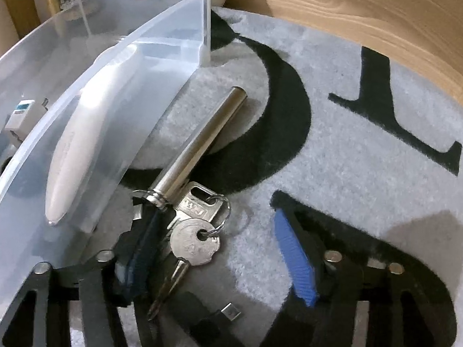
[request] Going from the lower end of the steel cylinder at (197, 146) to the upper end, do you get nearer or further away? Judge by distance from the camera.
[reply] further away
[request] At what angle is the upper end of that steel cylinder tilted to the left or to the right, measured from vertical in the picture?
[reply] 38 deg right
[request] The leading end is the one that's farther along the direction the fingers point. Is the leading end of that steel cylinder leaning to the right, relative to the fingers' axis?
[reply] yes
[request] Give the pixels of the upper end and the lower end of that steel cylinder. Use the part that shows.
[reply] (242, 88) and (153, 204)
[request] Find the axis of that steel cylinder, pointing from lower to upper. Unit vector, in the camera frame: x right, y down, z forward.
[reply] (0.47, -0.75, 0.46)
